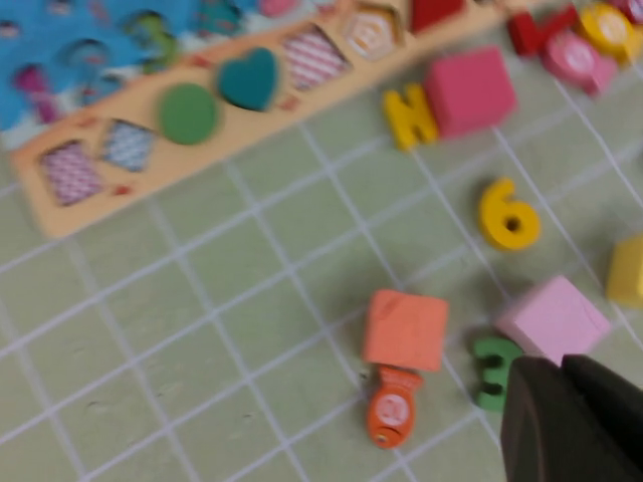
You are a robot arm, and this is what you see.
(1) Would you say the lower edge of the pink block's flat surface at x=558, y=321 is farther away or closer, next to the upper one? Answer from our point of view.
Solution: closer
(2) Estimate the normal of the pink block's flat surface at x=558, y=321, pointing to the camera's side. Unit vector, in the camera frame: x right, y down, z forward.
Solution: [0.01, -0.26, -0.97]
